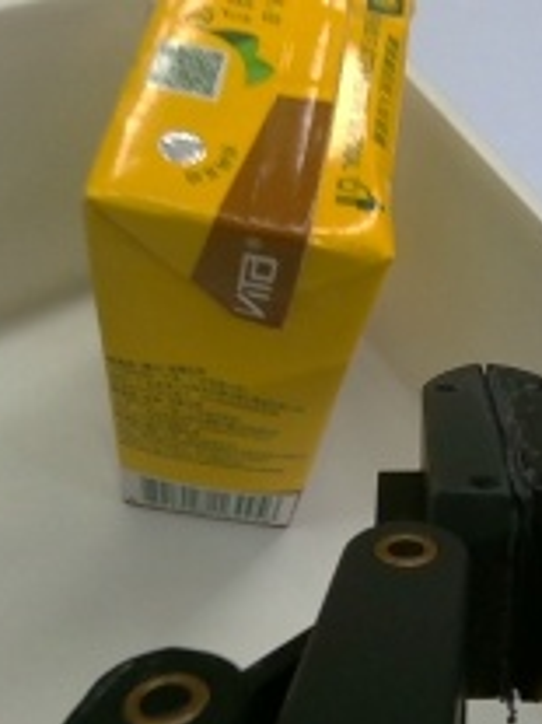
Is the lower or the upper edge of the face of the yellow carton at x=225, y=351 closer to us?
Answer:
Upper.
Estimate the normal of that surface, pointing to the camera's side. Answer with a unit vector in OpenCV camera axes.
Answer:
[-0.14, 0.81, -0.57]
